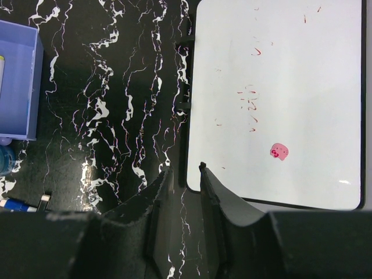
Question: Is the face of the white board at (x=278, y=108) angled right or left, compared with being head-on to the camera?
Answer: Left

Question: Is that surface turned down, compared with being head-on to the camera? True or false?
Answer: False

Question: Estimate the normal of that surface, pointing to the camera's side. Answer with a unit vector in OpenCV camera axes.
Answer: [-0.54, -0.10, -0.84]

